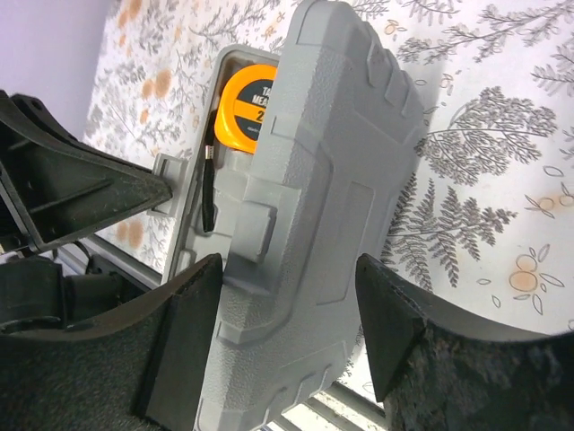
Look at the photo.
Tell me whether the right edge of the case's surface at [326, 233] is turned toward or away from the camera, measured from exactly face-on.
Away.

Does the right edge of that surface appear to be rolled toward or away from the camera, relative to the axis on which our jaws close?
Away.

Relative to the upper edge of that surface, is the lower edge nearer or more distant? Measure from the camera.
More distant.

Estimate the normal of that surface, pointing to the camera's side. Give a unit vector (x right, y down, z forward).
(0.79, 0.27, -0.55)

